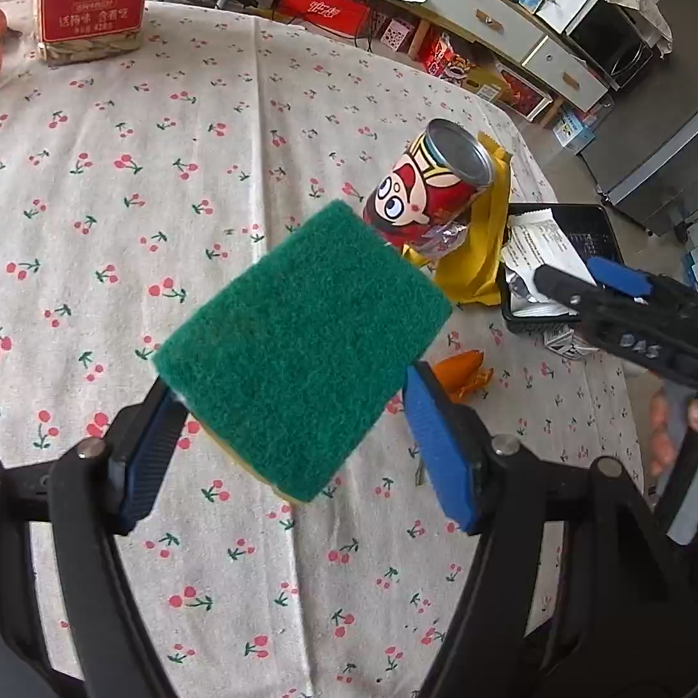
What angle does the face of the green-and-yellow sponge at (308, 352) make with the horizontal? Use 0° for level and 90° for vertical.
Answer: 4 degrees
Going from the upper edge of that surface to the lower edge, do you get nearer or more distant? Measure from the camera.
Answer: Nearer
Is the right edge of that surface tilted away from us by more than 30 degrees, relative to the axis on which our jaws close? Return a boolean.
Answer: False
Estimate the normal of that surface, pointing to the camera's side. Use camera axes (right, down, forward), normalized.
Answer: [0.40, -0.30, -0.87]
